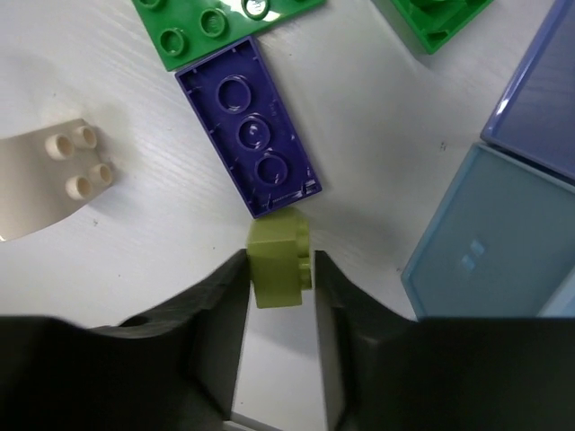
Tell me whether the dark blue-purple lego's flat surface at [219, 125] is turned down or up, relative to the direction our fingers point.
Up.
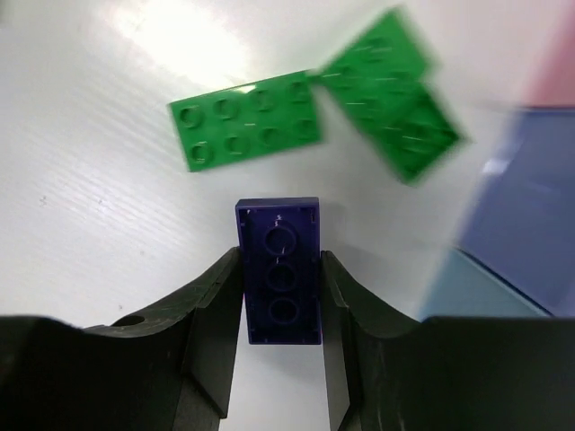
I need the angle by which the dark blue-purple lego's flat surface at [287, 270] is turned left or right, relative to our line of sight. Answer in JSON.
{"direction": "right", "degrees": 1}
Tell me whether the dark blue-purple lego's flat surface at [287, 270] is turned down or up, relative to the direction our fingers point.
Up.
